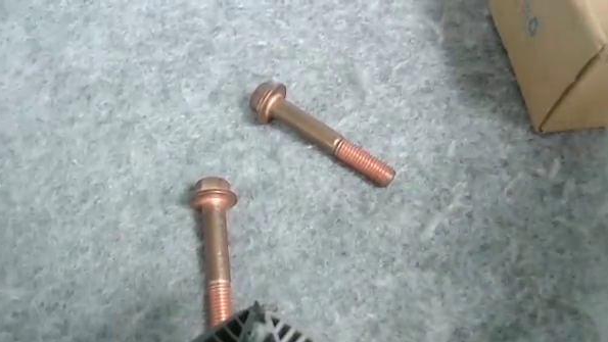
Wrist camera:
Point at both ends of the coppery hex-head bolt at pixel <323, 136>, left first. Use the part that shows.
<254, 91> and <392, 180>
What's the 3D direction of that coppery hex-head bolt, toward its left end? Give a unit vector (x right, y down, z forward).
x=-0.79, y=-0.53, z=0.31
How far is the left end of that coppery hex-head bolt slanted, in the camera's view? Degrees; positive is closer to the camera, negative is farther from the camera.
-19
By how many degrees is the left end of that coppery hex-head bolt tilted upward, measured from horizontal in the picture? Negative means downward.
33
